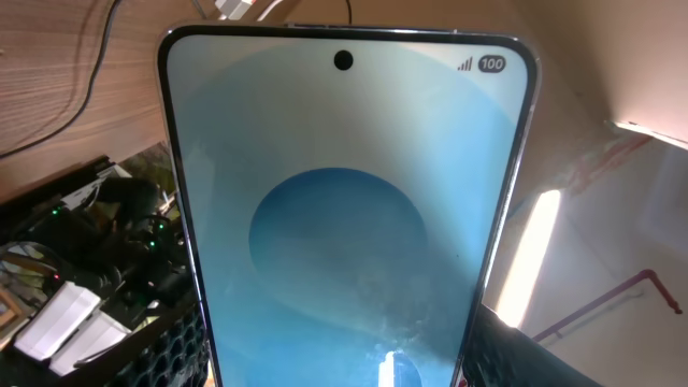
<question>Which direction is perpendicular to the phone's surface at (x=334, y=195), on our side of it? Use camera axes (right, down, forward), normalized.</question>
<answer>[-0.03, 0.38, -0.93]</answer>
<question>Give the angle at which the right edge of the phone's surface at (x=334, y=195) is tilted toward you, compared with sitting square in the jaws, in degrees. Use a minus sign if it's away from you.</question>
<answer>1</answer>
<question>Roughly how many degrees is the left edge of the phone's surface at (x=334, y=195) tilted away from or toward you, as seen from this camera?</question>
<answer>Away by 3 degrees.</answer>
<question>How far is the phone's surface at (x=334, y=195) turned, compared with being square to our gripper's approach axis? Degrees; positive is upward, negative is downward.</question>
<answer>4</answer>
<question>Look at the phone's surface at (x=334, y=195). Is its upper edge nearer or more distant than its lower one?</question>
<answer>Nearer.</answer>
